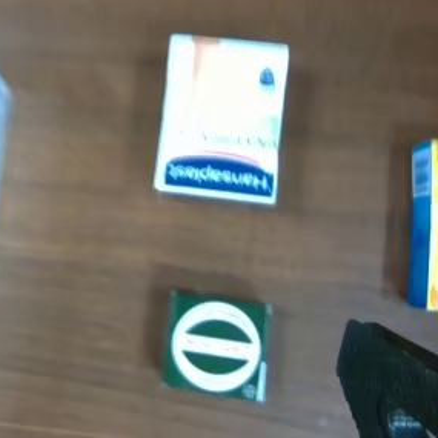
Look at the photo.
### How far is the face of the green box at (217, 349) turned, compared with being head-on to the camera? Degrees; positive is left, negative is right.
-9

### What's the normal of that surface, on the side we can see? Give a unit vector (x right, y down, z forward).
[0.16, -0.06, -0.99]

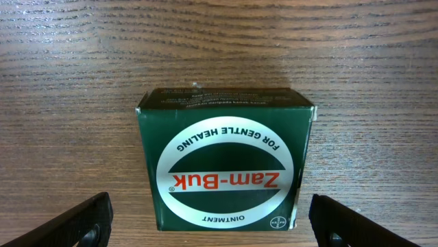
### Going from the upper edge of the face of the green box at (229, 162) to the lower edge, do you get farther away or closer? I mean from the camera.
Farther away

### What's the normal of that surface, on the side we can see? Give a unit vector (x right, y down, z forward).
[0.05, 0.37, -0.93]

